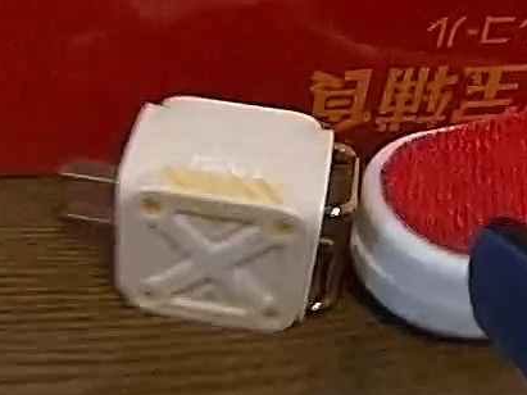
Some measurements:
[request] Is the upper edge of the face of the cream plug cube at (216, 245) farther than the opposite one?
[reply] no
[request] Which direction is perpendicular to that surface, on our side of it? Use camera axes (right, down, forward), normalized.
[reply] x=-0.11, y=0.63, z=-0.77
